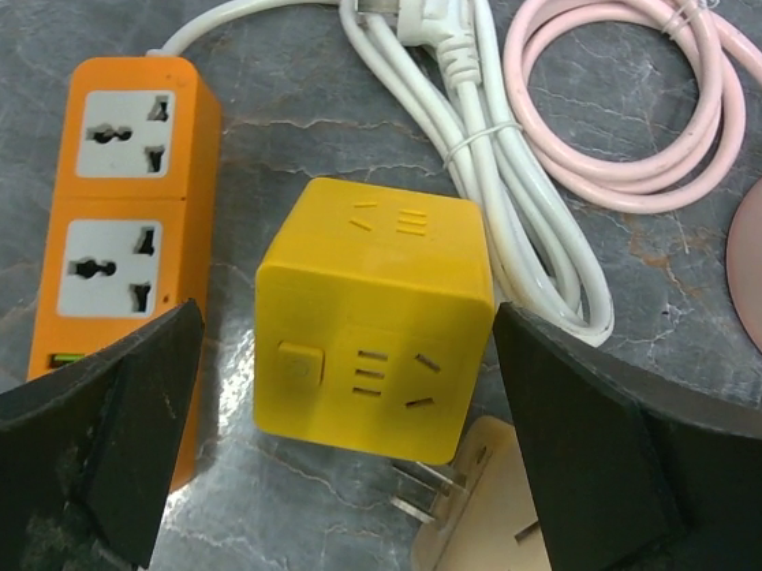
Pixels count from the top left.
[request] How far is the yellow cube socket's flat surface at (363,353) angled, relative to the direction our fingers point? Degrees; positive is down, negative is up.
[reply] -23
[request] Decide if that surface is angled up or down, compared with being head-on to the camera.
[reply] Down.
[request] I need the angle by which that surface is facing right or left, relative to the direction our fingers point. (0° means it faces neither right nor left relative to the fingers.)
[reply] Left by 8 degrees.
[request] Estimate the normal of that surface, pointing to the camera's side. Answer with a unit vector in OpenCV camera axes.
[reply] [-0.08, 0.51, -0.86]
